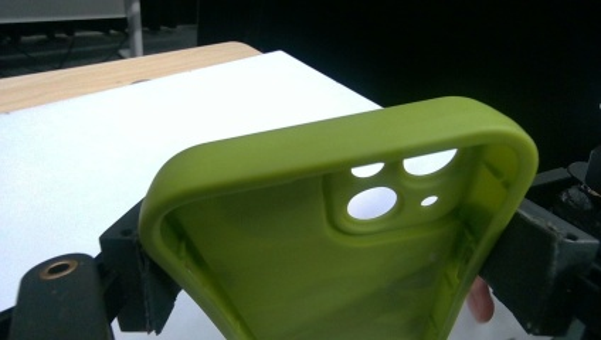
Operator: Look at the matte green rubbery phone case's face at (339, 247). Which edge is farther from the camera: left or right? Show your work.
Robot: Normal (right, down, forward): [0.14, 0.56, -0.82]
Result: Right
